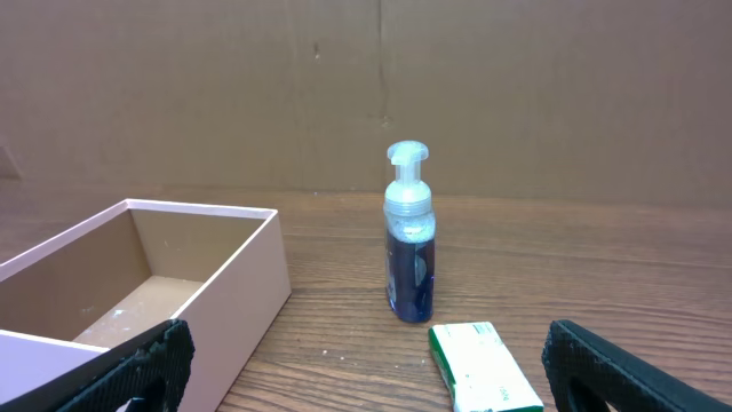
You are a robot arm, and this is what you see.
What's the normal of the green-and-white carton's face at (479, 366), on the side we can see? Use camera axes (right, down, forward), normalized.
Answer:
[-0.07, -0.91, -0.40]
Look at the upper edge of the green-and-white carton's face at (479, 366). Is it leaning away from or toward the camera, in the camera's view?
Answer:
Away.
